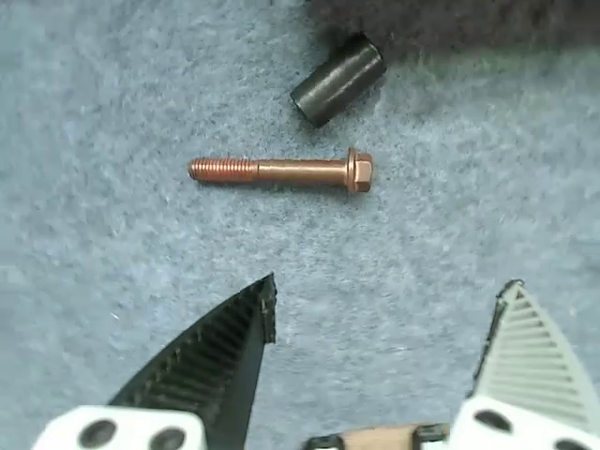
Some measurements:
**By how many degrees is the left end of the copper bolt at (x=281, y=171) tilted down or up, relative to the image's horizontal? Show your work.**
Ends: left (x=188, y=169); right (x=372, y=173)
Result: 1 deg up

